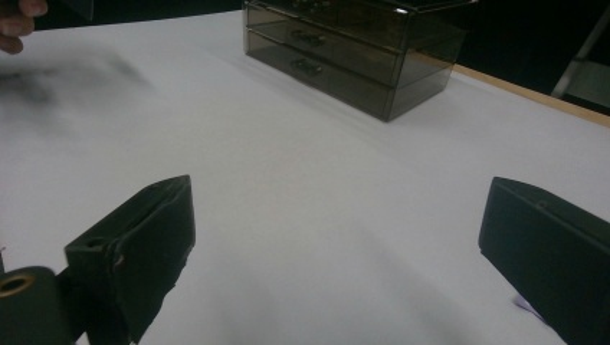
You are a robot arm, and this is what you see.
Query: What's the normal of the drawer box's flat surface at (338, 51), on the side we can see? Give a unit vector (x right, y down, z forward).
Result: (-0.71, 0.38, -0.60)
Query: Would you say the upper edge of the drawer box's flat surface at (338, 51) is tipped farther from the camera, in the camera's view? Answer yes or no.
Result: no
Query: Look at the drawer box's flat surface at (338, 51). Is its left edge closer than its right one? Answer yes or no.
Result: no
